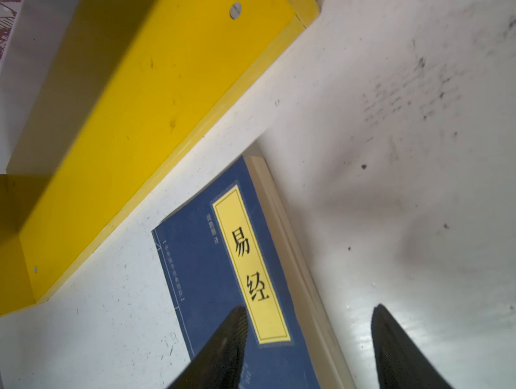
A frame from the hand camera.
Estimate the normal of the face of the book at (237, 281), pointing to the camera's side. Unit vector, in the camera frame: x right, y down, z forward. [-0.69, 0.07, -0.72]
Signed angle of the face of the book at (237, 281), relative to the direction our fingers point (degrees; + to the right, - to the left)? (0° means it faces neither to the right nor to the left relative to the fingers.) -33
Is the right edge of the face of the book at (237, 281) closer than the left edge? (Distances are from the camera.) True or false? true
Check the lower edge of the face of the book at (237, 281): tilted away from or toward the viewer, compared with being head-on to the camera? away
